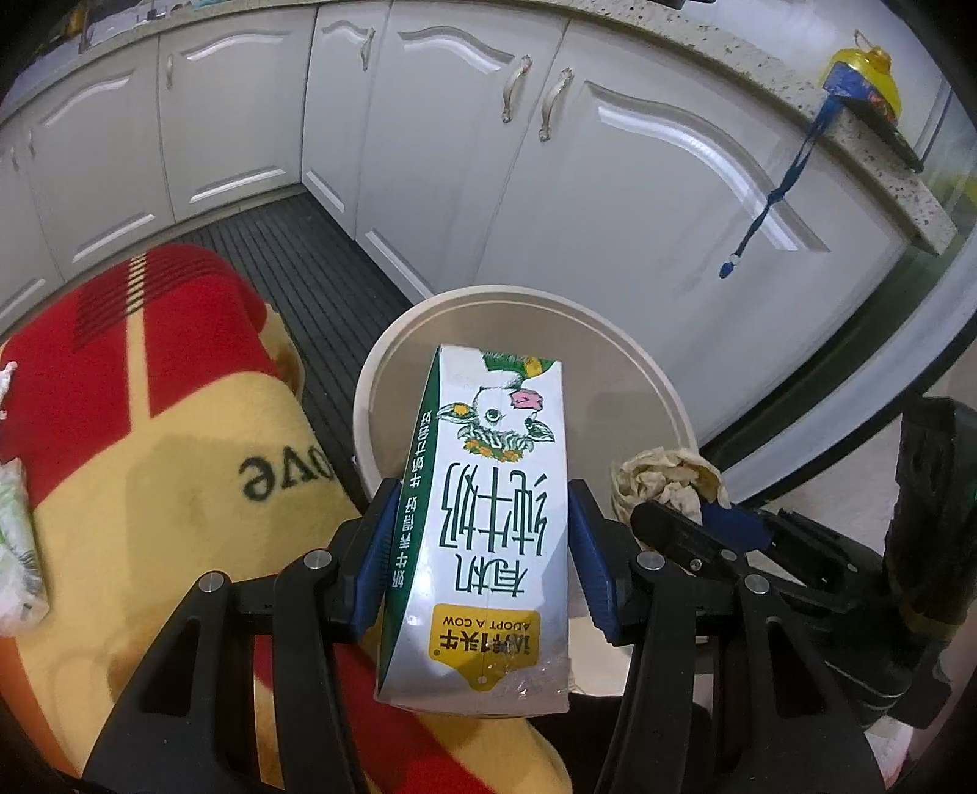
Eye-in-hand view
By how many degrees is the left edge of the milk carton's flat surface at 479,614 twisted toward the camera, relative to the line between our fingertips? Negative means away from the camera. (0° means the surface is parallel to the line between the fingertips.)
9
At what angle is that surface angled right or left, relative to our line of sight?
Right by 9 deg.
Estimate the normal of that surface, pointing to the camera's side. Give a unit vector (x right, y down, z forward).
(0.18, -0.49, -0.85)
